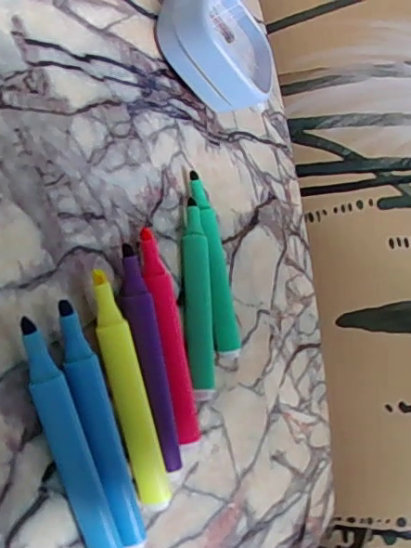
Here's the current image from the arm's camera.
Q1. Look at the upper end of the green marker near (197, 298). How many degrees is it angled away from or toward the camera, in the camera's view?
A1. 12° away

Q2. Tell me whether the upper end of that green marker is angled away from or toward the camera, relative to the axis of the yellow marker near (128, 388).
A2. away

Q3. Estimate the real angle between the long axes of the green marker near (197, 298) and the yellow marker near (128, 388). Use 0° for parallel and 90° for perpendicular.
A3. 22°

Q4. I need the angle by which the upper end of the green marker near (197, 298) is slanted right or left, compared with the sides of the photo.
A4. 3° left

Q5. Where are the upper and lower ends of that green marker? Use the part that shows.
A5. (191, 199) and (202, 398)

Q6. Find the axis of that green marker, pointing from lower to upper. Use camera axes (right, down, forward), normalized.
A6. [-0.05, -0.97, 0.24]

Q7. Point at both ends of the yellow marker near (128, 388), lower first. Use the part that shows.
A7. (158, 508) and (98, 268)

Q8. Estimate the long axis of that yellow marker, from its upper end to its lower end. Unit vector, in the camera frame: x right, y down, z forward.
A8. [0.20, 0.97, 0.11]

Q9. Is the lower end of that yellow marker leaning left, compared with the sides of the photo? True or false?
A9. false

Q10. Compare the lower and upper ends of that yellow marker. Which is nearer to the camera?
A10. upper

